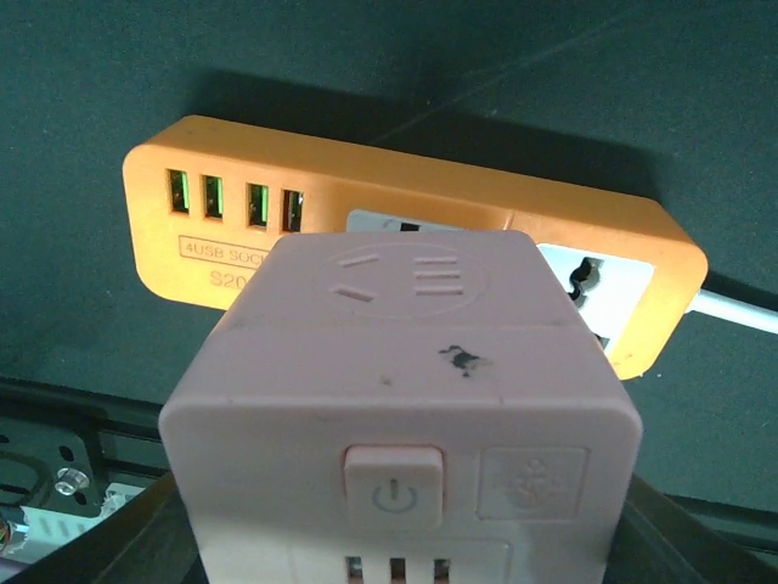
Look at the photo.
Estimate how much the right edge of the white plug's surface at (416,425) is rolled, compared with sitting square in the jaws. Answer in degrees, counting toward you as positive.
0
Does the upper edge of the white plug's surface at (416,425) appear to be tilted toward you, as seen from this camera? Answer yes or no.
yes
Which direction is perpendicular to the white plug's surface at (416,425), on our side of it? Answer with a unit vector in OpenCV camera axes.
[-0.01, 0.40, -0.91]
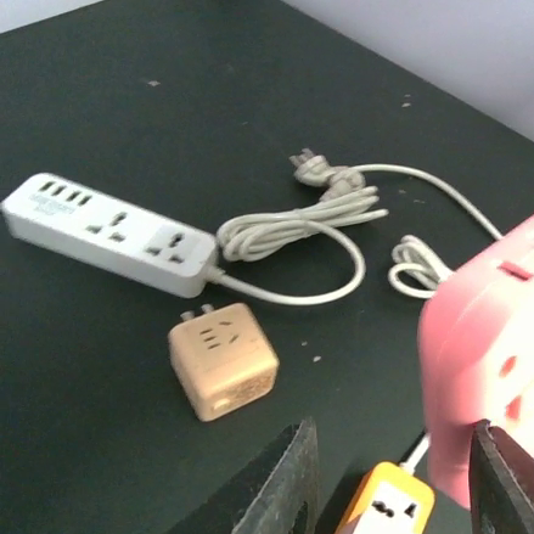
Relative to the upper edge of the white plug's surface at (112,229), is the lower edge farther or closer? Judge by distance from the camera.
closer
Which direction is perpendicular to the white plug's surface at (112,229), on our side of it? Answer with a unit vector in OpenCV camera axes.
[0.09, -0.57, -0.82]
